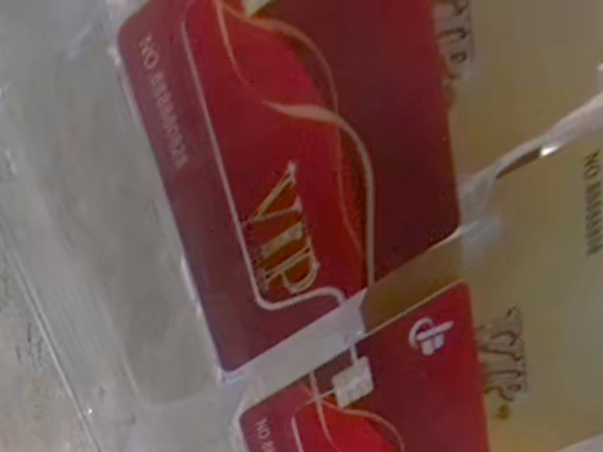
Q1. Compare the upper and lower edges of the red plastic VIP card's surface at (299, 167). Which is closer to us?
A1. the upper edge

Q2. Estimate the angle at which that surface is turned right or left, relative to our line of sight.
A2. 21 degrees right

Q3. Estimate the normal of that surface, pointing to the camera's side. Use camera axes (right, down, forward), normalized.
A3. (0.34, 0.32, -0.88)

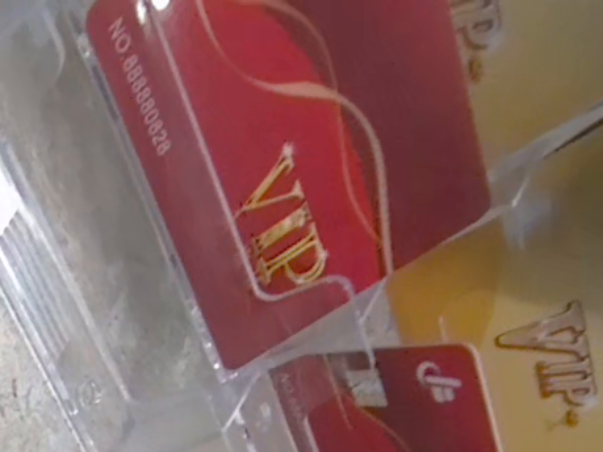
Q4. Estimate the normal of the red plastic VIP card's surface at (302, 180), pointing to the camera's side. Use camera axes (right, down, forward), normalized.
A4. (0.21, 0.31, -0.93)

